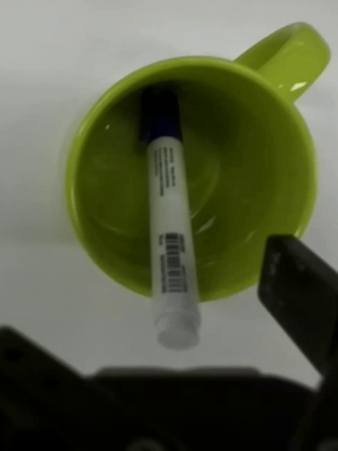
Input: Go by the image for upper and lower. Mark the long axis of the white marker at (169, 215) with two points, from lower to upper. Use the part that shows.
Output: (180, 349) and (158, 85)
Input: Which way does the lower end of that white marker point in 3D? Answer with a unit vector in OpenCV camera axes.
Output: x=0.05, y=0.72, z=-0.69
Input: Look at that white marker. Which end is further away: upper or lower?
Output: Upper
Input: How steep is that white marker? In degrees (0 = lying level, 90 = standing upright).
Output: 53 degrees
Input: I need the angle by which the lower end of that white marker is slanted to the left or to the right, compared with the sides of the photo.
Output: 5 degrees right
